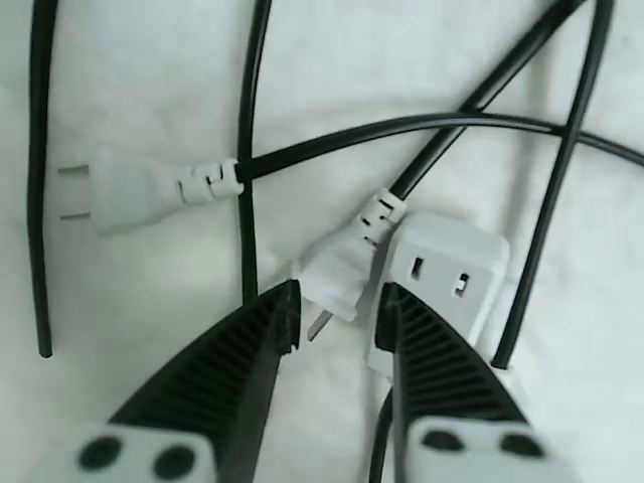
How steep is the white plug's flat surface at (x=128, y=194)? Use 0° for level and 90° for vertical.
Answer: 4°
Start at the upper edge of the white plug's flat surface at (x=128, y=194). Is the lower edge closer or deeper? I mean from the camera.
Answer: Deeper
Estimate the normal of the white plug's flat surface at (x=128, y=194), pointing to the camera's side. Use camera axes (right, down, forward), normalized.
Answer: (0.00, 0.37, -0.93)
